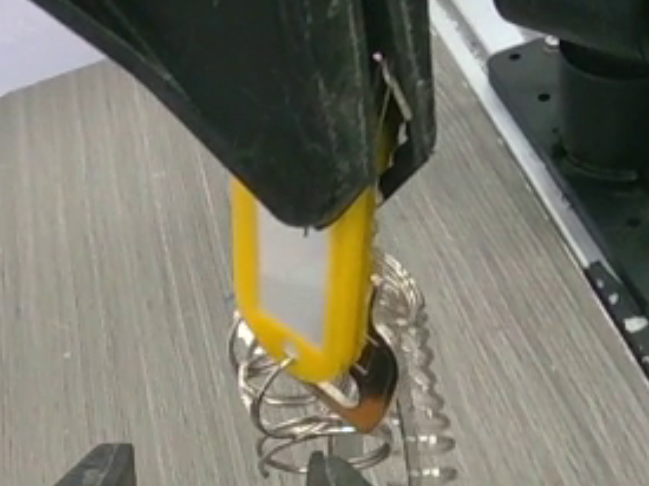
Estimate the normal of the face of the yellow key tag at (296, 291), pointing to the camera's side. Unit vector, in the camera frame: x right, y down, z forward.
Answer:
[-0.65, 0.43, -0.62]
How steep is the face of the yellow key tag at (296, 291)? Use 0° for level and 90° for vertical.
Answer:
75°.
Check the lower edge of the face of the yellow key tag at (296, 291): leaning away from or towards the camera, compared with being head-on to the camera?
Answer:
Away from the camera.
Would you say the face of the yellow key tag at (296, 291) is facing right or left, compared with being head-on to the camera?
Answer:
Left.
